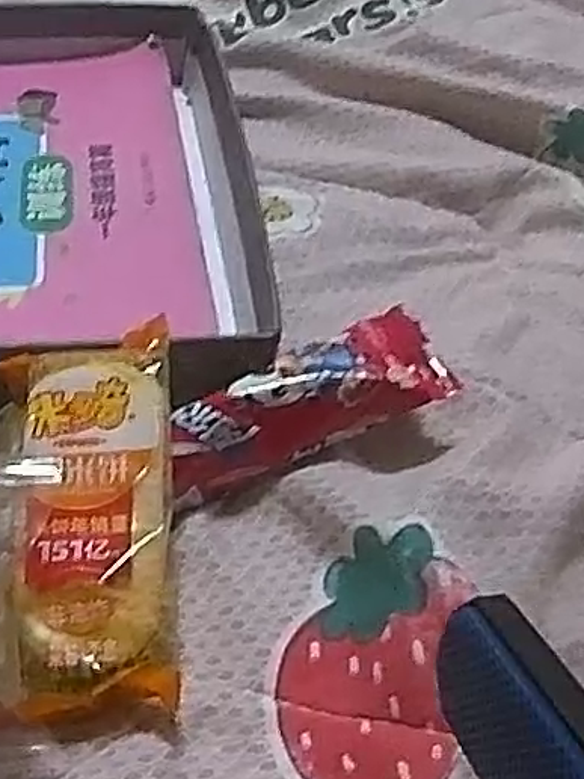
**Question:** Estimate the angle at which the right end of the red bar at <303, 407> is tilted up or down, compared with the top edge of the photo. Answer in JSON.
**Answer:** {"direction": "up", "degrees": 27}

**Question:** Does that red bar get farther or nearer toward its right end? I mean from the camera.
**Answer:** Farther

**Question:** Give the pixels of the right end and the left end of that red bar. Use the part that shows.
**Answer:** <439, 336> and <165, 474>

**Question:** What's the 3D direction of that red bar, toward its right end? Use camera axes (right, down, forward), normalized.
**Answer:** (0.89, -0.44, 0.14)

